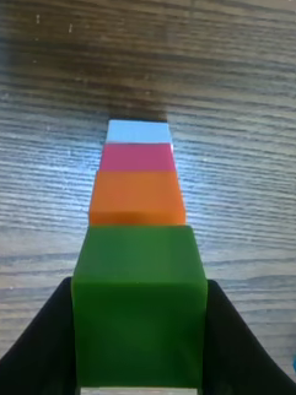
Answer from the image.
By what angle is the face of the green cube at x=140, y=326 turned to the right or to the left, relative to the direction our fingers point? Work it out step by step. Normal (right, down, forward): (0.02, 0.18, -0.98)
Fingers: (0.00, -0.52, 0.86)
Result: 0°.
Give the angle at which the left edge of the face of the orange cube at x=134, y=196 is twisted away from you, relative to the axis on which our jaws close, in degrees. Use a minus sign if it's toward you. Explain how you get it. Normal (right, down, forward): (0.03, -0.86, -0.52)
Line between the fingertips: (1.00, 0.02, 0.02)
Result: 0
